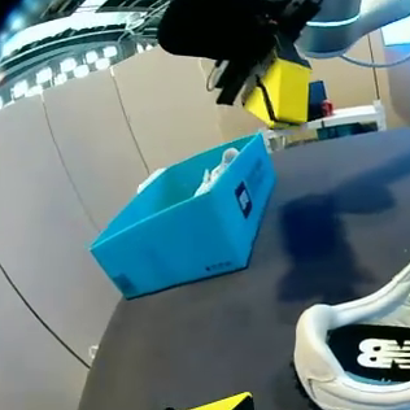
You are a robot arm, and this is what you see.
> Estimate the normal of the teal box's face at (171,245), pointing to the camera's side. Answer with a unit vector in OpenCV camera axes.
(-0.31, 0.48, -0.82)
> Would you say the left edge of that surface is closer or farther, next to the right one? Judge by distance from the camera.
farther
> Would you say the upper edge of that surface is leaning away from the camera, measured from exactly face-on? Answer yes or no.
no
